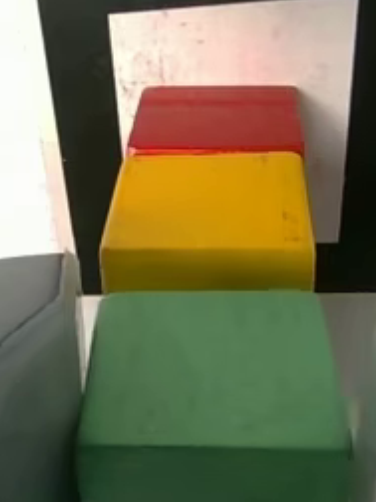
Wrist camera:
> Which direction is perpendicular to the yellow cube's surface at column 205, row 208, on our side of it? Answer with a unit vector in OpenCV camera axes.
[-0.01, -0.84, -0.54]
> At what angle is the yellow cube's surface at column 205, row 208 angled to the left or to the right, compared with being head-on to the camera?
0°
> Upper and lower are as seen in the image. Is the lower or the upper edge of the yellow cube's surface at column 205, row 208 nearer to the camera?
lower
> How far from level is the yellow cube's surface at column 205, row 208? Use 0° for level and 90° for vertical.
89°
